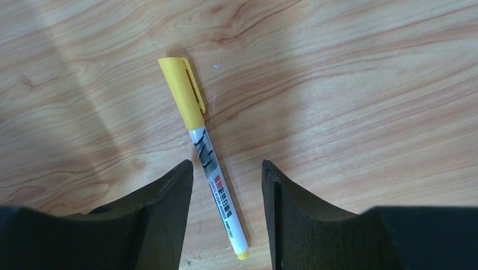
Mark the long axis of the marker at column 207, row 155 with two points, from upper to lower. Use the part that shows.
column 170, row 55 and column 245, row 259
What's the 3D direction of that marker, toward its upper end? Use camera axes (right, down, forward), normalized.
[-0.28, -0.91, -0.31]
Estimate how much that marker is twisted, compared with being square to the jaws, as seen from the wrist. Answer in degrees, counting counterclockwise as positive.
19
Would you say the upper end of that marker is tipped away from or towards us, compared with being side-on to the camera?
towards us
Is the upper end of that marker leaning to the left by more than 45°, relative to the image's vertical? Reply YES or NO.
NO
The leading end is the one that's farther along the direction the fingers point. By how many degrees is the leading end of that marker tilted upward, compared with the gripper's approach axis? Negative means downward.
59
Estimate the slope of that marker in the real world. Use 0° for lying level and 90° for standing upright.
0°
